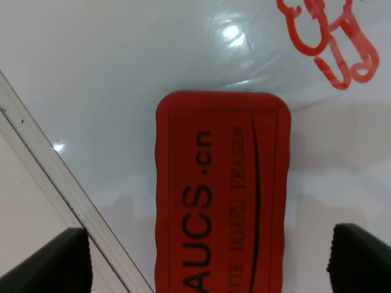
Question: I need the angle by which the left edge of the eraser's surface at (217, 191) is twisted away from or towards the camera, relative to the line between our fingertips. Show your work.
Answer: Normal (right, down, forward): [-0.07, 0.17, -0.98]
Line between the fingertips: [1.00, -0.01, -0.01]
Result: 3 degrees away

